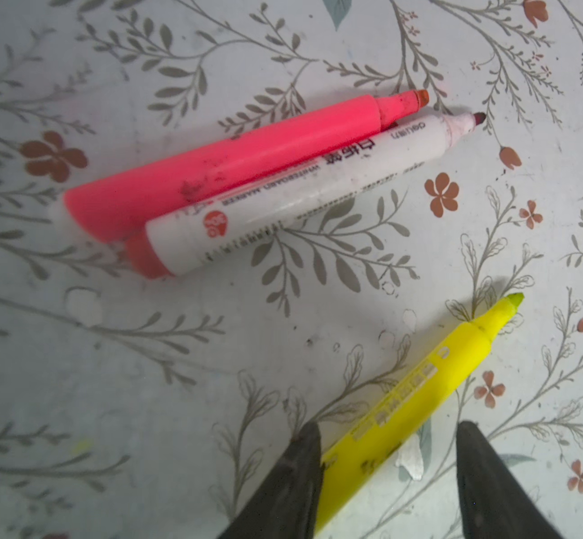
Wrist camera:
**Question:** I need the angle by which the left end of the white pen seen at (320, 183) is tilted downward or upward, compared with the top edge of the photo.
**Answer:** 23° down

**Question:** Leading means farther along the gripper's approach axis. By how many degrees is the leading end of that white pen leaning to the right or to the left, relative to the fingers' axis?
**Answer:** 63° right

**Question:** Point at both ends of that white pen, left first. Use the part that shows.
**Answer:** (132, 265) and (484, 113)

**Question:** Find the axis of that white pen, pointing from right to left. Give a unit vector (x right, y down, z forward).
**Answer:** x=-0.89, y=0.45, z=0.00

